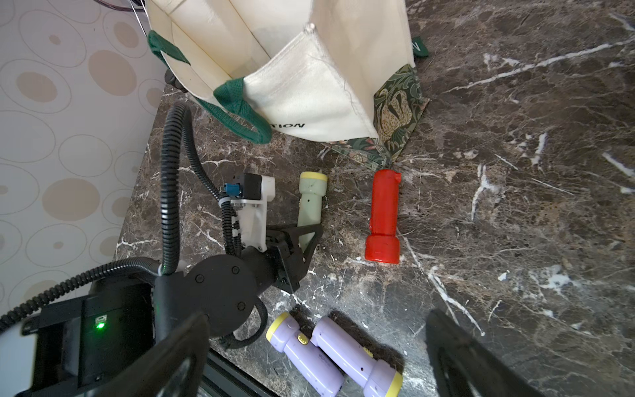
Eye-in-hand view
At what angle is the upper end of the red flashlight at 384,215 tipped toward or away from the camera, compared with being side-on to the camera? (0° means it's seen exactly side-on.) 13° away from the camera.
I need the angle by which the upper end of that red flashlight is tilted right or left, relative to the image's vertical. 1° right.
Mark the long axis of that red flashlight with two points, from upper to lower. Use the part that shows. 384,169 and 383,262
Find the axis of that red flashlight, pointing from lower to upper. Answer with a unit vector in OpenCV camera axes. x=0.10, y=-0.96, z=0.27
